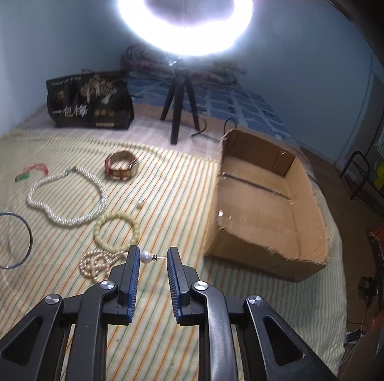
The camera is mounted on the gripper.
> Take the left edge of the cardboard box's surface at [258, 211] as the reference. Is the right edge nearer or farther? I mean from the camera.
farther
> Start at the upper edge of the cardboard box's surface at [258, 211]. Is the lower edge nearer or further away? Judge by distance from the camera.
nearer
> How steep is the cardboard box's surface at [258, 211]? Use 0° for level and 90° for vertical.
2 degrees
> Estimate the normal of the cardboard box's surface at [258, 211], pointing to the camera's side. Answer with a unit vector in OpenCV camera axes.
[0.20, -0.70, -0.68]
